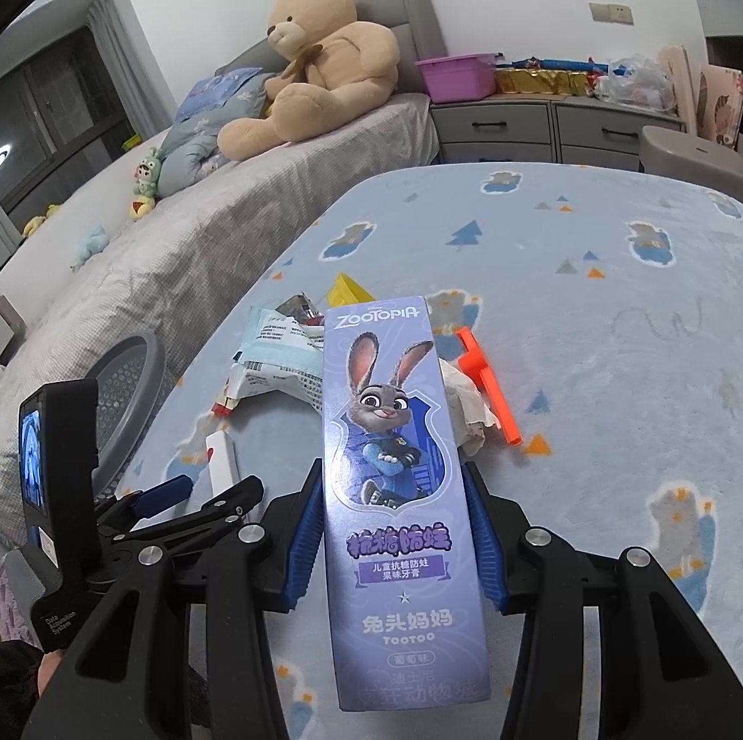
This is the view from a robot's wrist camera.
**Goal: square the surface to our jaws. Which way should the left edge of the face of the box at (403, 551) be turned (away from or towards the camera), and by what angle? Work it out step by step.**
Normal (right, down, forward): [-0.11, -0.61, -0.79]
Line between the fingertips: [1.00, 0.00, -0.07]
Result: Turn it 4 degrees towards the camera.

